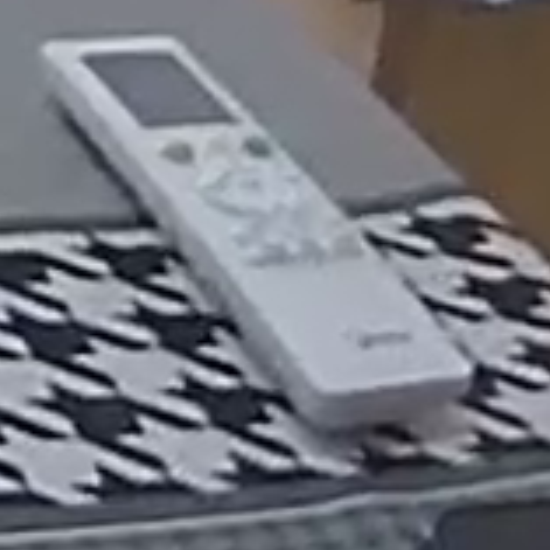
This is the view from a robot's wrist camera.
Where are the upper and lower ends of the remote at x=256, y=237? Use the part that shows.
x=78, y=13 and x=421, y=466
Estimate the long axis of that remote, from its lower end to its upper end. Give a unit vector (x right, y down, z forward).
[-0.45, -0.52, 0.73]
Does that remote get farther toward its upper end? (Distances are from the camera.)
Yes
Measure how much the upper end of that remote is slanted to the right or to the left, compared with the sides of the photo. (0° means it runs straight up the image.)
37° to the left
